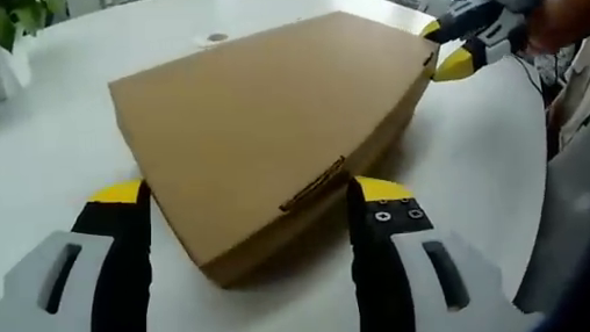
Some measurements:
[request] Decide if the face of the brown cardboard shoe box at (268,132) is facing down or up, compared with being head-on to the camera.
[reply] Up.
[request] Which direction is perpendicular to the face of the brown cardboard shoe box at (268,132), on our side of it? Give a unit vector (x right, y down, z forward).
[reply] [0.11, -0.61, -0.79]
